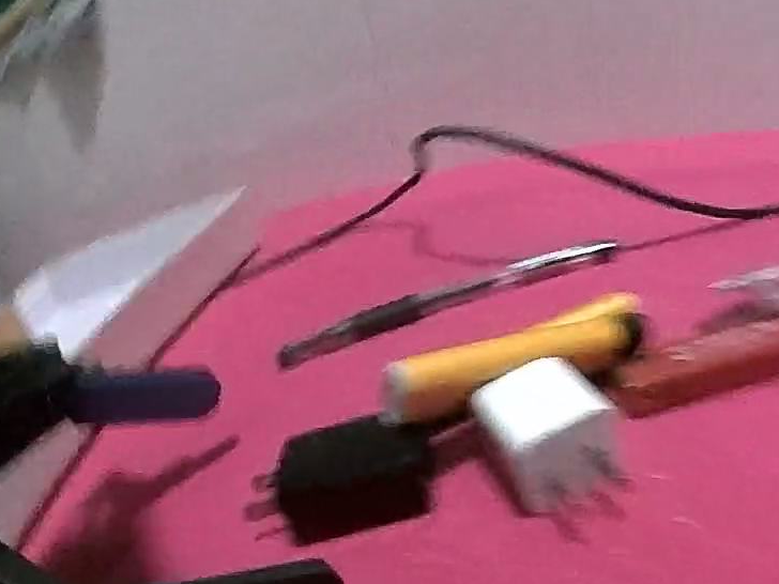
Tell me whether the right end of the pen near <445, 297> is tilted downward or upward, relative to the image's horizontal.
Upward
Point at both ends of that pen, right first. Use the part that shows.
<619, 246> and <276, 361>
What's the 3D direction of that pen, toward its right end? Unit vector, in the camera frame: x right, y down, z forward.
x=0.94, y=-0.33, z=-0.09
